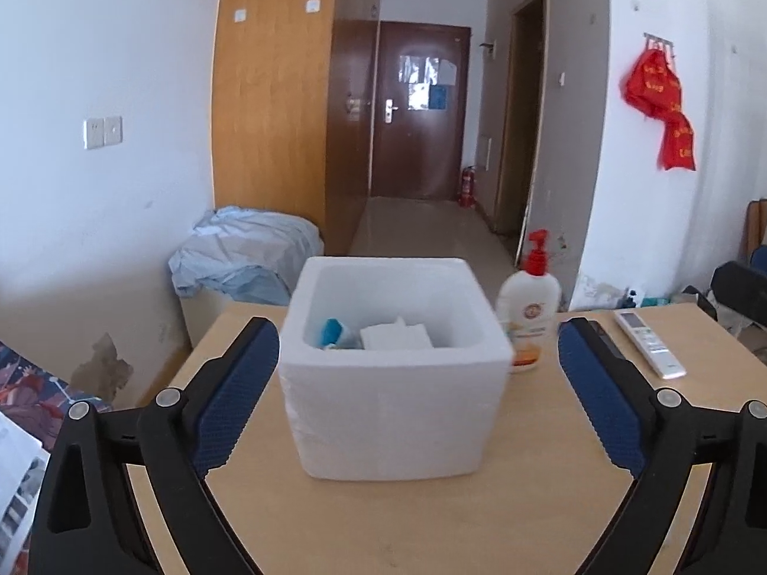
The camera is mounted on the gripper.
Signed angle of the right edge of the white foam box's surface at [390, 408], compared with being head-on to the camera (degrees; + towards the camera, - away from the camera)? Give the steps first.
Normal (right, down, forward): x=0.02, y=0.48, z=-0.88
Result: -4
